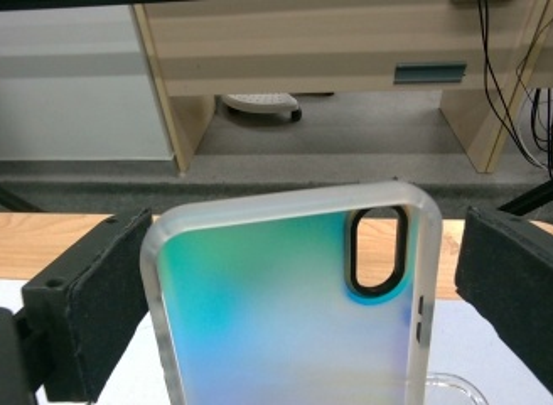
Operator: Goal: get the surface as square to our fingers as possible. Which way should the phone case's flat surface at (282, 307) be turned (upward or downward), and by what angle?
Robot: turn it upward by 7°
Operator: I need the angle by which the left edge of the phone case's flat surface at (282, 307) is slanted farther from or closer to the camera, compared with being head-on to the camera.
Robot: closer to the camera by 8°
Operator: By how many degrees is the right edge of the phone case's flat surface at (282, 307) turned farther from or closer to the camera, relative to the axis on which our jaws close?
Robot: farther from the camera by 5°
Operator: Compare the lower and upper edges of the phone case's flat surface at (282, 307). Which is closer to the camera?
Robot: the upper edge
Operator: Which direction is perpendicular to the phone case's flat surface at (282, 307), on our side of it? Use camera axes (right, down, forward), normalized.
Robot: x=0.09, y=0.41, z=-0.91
